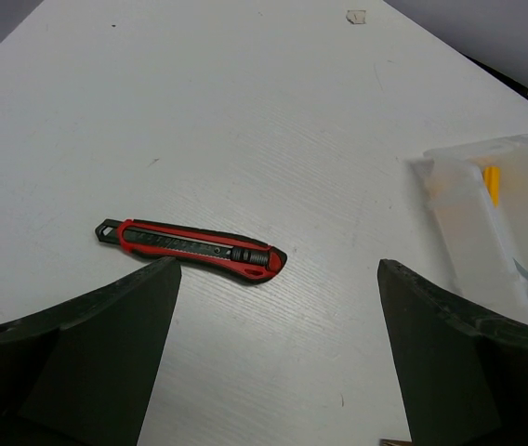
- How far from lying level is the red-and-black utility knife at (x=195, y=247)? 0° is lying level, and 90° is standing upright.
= 1 degree
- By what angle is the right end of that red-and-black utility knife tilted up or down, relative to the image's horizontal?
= 12 degrees down
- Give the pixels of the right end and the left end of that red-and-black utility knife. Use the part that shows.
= (x=285, y=266) and (x=96, y=226)
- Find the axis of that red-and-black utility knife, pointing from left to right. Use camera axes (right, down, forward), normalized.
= x=0.96, y=0.22, z=0.14
